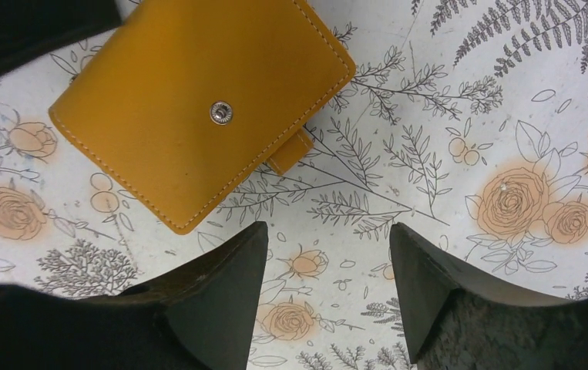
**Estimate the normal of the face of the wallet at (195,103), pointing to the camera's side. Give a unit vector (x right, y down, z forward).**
(0.00, 0.30, -0.95)

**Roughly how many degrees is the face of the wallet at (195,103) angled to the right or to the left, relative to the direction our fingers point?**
right by 7 deg

